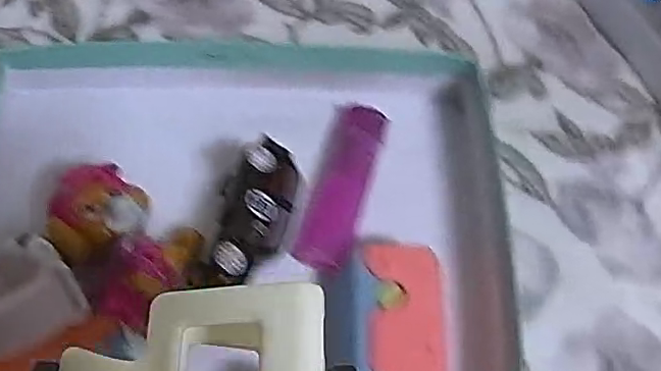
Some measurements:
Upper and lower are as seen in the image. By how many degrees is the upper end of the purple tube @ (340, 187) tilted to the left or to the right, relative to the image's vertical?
15° to the right

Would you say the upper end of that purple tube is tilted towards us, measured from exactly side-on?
no

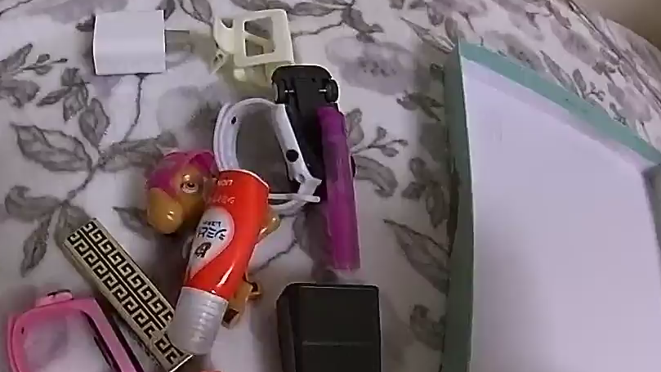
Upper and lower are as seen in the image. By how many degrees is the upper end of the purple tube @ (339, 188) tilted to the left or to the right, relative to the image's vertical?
5° to the left

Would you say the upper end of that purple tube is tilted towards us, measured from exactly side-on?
no

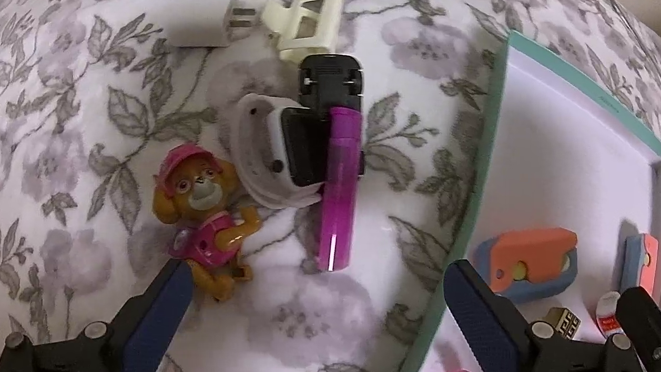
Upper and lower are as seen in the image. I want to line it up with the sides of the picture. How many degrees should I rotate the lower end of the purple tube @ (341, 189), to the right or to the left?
turn it 6° to the right

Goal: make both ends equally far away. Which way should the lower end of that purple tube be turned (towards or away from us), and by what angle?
turn it 7° towards us

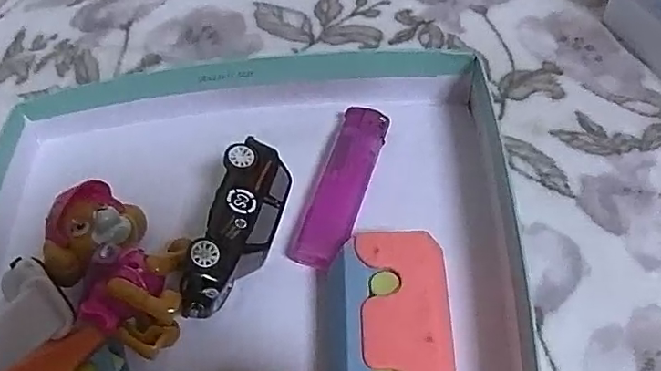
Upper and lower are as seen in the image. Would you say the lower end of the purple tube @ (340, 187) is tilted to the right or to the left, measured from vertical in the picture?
to the left

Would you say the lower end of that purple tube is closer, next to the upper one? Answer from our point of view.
yes

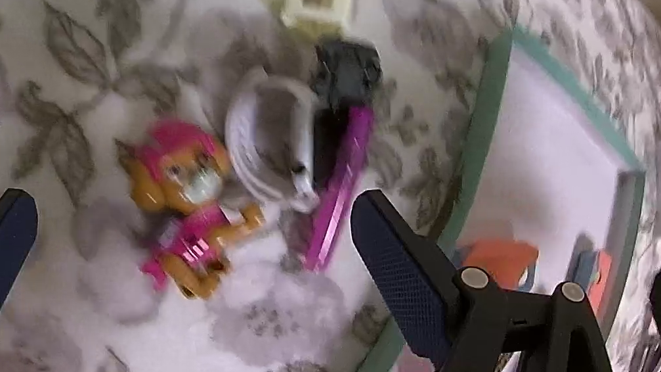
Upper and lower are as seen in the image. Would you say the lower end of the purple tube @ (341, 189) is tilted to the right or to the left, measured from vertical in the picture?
to the left

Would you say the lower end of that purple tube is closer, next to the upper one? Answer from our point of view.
no

